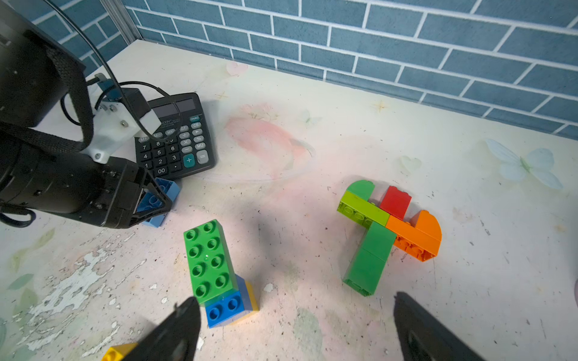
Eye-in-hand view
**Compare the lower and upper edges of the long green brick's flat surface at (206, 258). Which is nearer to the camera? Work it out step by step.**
Normal (right, down, forward): (0.00, -0.58, -0.81)
Result: The lower edge

